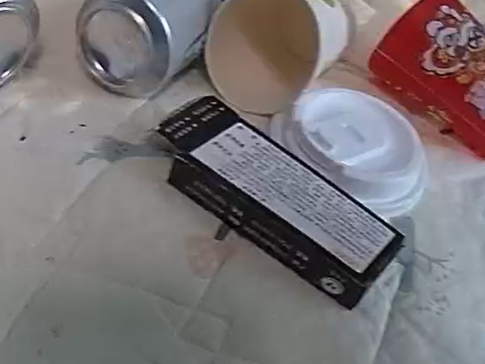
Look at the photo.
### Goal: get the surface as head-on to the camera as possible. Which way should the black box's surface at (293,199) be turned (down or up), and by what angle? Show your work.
Normal (right, down, forward): x=0.21, y=-0.71, z=-0.67
Result: turn it down by 45°

